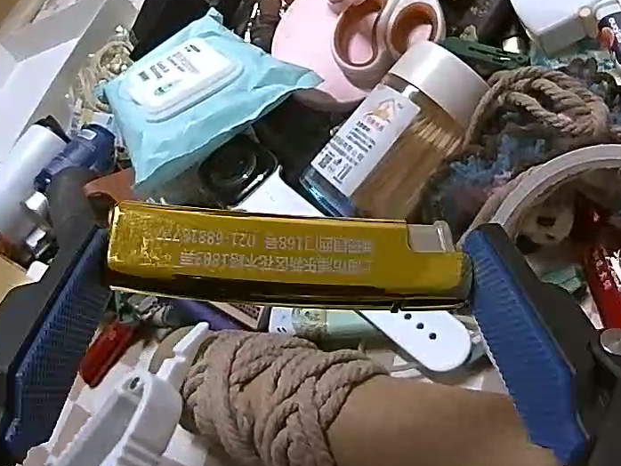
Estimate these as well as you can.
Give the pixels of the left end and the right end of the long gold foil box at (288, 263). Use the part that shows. (107, 244) and (470, 268)
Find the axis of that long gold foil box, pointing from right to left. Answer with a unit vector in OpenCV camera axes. x=-1.00, y=-0.06, z=0.00
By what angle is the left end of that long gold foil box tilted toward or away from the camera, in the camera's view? 3 degrees away from the camera
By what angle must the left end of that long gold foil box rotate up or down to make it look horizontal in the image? turn it 4 degrees down
